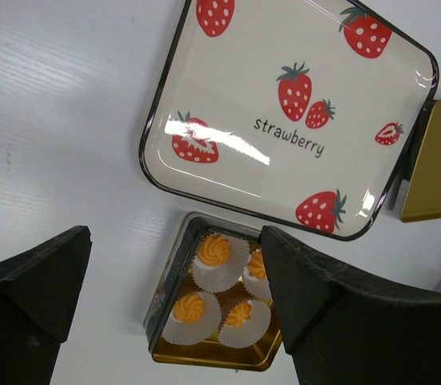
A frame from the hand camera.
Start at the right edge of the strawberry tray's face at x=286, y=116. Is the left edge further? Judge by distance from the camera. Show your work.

Normal (right, down, forward): [0.39, 0.27, -0.88]
Result: No.

